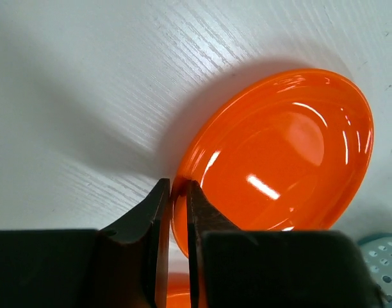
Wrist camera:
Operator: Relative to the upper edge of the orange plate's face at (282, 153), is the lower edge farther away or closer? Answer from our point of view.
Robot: farther away
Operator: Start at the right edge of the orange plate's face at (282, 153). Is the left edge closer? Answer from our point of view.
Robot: yes
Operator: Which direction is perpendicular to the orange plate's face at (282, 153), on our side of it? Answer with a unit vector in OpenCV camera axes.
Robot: [0.28, 0.46, -0.84]
